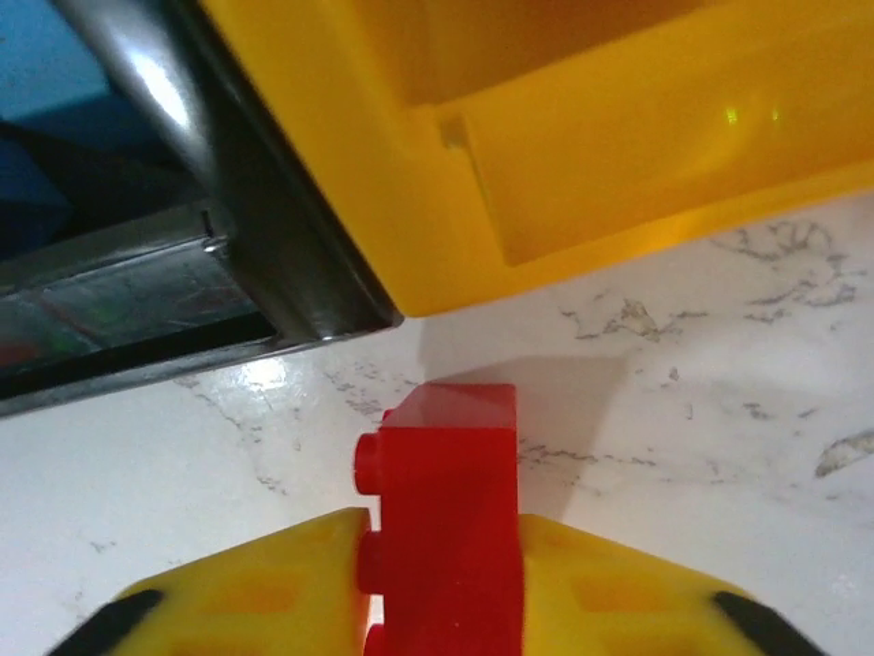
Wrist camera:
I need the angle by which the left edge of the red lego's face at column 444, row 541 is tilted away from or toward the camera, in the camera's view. 6° away from the camera
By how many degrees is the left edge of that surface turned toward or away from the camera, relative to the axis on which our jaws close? 6° away from the camera
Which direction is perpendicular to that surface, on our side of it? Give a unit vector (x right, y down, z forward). x=-0.11, y=0.01, z=-0.99
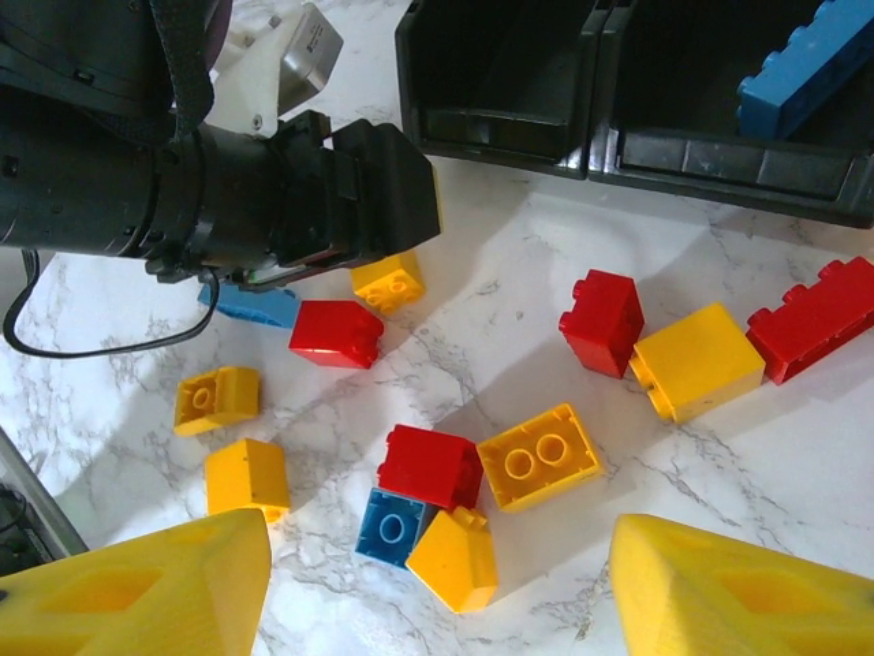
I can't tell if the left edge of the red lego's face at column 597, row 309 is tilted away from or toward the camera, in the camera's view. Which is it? away from the camera
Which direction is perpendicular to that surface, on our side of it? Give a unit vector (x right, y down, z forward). x=-0.45, y=-0.36, z=-0.82
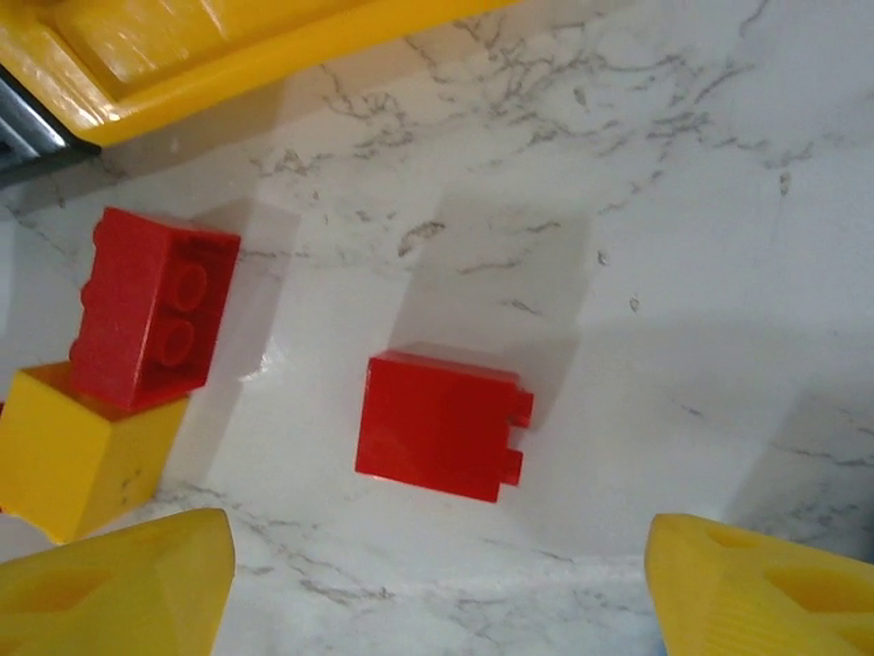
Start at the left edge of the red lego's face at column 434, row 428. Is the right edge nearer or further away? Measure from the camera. nearer
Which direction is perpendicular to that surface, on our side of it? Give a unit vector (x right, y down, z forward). x=-0.19, y=0.08, z=-0.98
